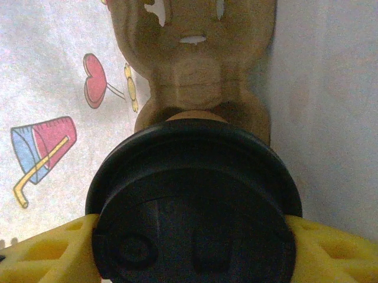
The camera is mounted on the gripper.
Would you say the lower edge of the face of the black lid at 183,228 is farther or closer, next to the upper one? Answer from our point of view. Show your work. Normal (right, down, forward): x=-0.03, y=0.31, z=-0.95
Result: Farther
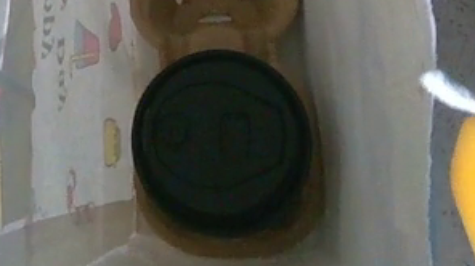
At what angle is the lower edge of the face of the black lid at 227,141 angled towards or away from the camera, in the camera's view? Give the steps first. Normal (right, down, forward): x=-0.01, y=-0.12, z=-0.99
Result: 6 degrees towards the camera
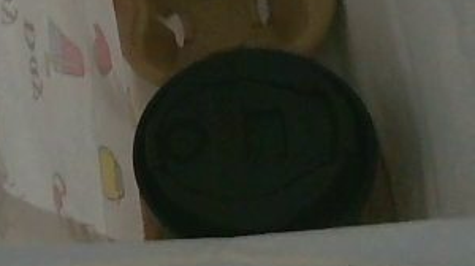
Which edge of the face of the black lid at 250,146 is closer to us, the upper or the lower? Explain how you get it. Normal (right, down, forward): x=-0.07, y=-0.33, z=-0.94
Result: The lower edge
